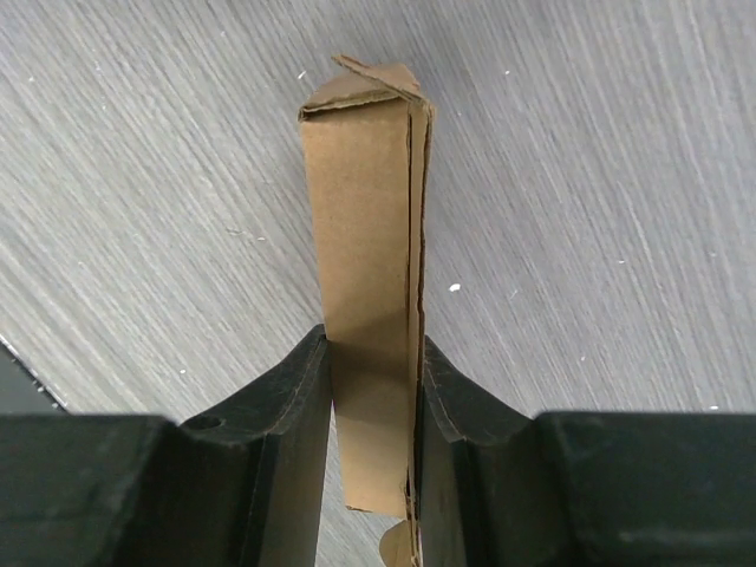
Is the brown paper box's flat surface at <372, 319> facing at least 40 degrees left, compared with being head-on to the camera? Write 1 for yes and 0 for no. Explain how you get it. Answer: Normal (right, down, forward): x=-0.25, y=0.43, z=-0.87
Result: 0
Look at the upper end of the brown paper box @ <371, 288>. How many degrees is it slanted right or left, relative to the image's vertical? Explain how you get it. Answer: Ends: upper <360, 56>; lower <381, 521>
Result: left by 3 degrees
